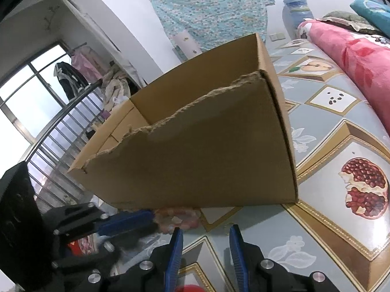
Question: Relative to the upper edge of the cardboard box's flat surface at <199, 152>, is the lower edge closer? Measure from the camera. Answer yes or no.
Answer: No.

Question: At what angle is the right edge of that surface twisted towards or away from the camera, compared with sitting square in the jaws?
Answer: 13° towards the camera.

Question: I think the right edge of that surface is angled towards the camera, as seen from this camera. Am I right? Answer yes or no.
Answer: Yes.

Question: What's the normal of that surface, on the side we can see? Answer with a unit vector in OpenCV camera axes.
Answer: [-0.25, 0.69, -0.67]

